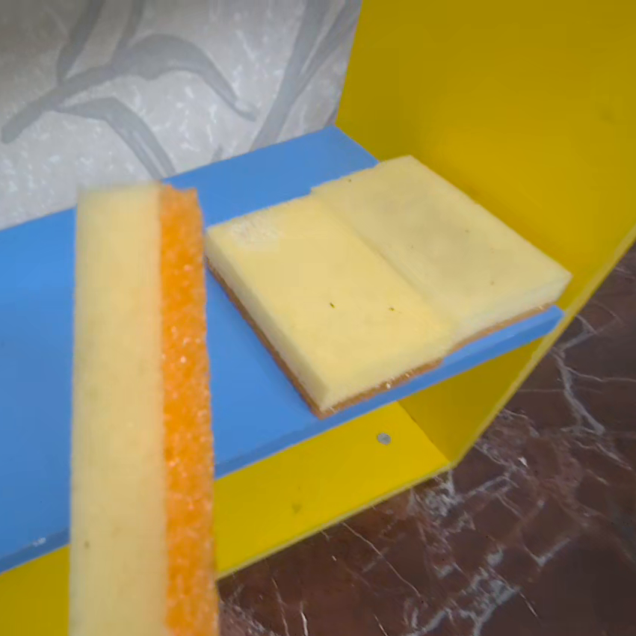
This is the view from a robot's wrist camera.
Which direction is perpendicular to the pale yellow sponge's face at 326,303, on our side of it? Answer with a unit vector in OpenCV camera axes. x=0.21, y=-0.71, z=-0.67
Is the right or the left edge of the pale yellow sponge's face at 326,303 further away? the right edge
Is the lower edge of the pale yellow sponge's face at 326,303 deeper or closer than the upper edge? closer
